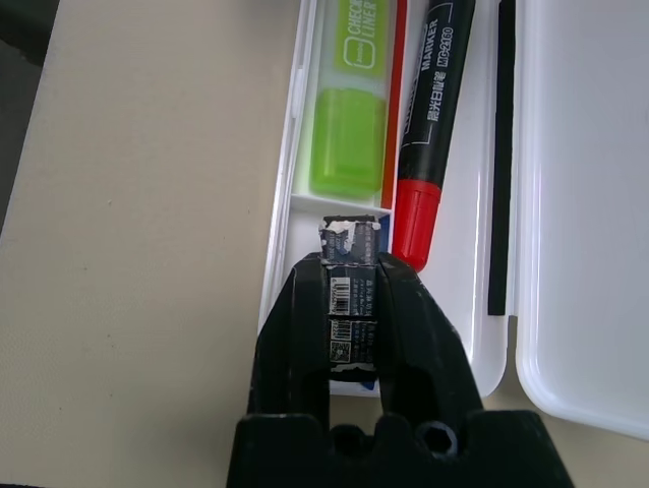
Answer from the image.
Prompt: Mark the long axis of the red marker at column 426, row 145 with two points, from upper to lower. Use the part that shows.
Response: column 449, row 0 and column 407, row 269

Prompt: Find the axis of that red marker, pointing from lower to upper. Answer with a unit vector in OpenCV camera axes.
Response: [0.19, -0.97, 0.16]

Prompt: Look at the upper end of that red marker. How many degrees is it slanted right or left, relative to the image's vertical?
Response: Right by 9°

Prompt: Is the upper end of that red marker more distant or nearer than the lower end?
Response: More distant

